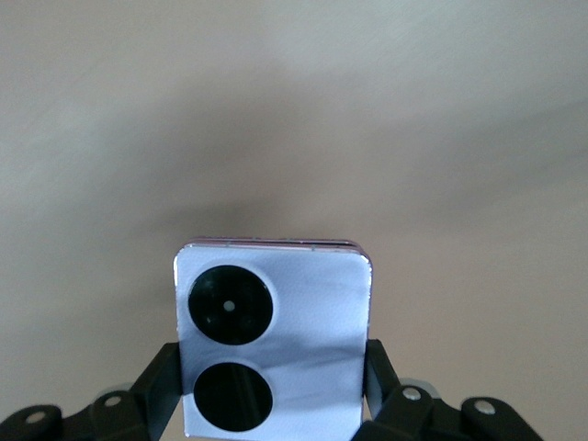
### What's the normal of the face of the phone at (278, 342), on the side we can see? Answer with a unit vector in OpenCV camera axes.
(-0.04, 0.19, -0.98)

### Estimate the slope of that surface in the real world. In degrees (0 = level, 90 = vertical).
11°

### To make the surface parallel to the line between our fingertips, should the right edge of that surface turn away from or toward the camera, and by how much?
turn it away from the camera by 3°

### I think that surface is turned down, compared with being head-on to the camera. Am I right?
yep

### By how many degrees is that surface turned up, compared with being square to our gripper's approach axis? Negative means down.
-5

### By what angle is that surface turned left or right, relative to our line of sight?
left by 5°

